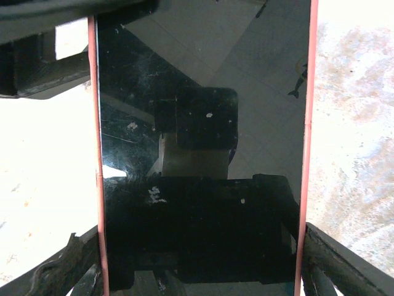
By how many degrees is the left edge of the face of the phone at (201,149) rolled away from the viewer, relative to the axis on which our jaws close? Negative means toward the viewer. -1
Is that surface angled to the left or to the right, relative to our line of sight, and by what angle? to the right by 1 degree
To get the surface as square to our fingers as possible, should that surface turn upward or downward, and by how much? turn it downward by 21 degrees
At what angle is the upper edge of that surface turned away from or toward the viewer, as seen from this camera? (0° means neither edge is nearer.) toward the viewer by 6 degrees
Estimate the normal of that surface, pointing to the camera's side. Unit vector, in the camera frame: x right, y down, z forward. (-0.01, 0.09, -1.00)
